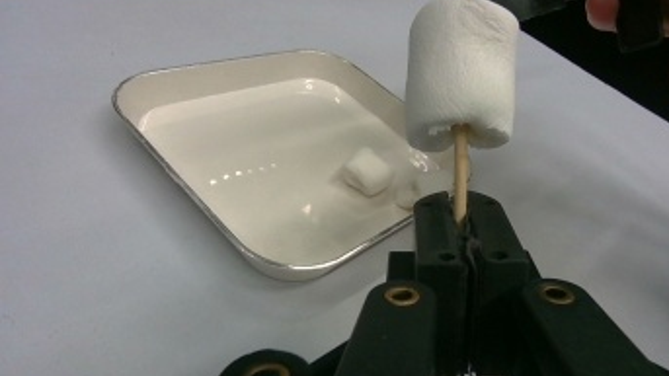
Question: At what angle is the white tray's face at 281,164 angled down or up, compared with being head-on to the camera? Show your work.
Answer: Normal (right, down, forward): x=0.18, y=-0.72, z=-0.67
Result: 49° up.

